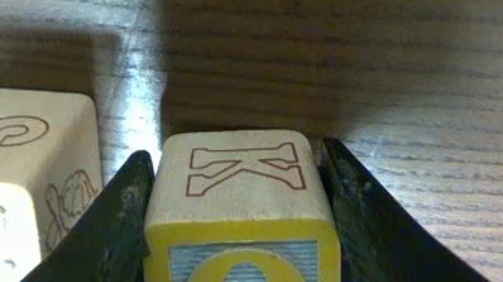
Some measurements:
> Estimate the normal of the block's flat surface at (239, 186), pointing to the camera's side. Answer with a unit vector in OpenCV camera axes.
[-0.03, -0.86, -0.51]
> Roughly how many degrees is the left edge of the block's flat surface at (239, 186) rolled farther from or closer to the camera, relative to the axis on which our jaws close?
3° farther from the camera
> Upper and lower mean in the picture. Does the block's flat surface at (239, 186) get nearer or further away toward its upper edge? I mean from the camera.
further away
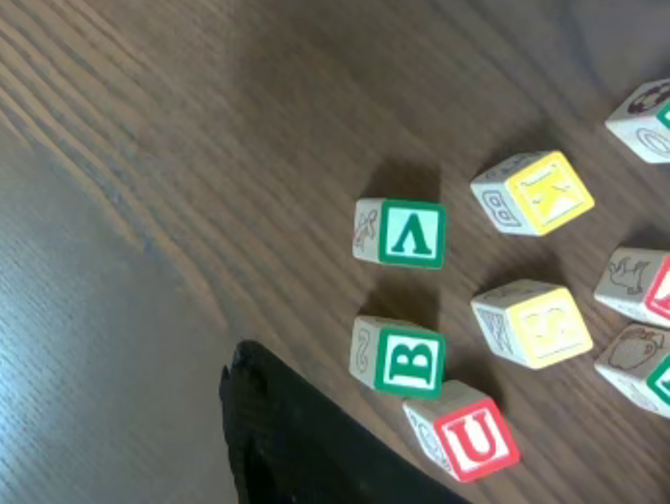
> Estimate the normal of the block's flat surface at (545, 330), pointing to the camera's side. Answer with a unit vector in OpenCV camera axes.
[0.29, 0.06, -0.96]
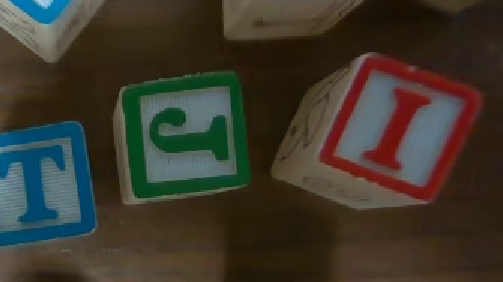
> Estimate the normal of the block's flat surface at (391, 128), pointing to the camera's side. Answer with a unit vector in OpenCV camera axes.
[0.31, -0.17, -0.93]
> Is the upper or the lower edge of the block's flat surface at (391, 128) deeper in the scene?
the upper edge
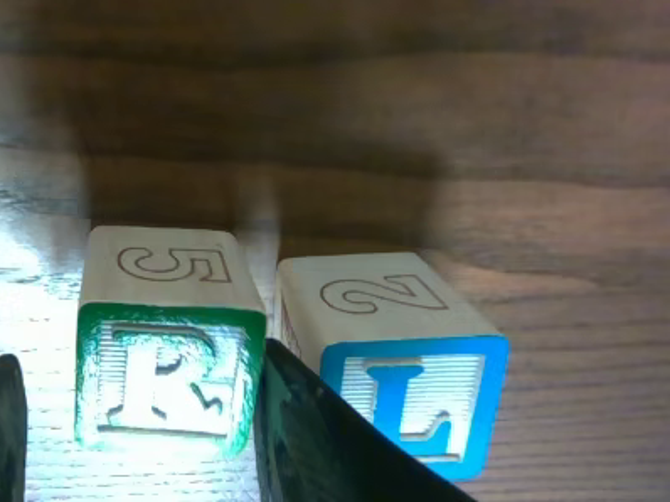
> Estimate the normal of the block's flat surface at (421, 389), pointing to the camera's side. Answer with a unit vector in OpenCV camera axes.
[0.36, 0.34, -0.87]
